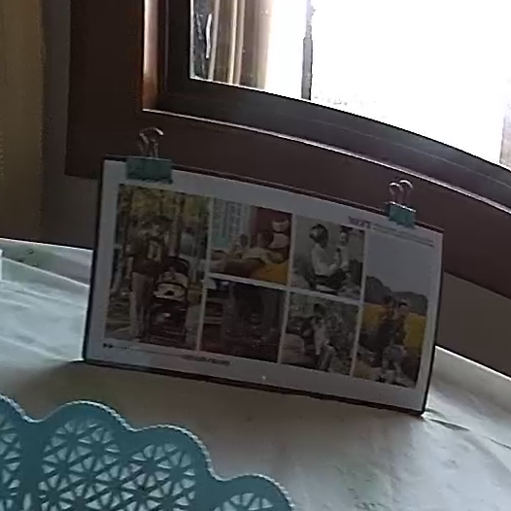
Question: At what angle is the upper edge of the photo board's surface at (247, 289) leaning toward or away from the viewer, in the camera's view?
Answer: 0°

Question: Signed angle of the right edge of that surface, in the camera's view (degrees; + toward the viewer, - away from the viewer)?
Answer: -18

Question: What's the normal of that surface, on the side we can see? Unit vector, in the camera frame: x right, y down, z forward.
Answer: x=0.33, y=-0.05, z=-0.94

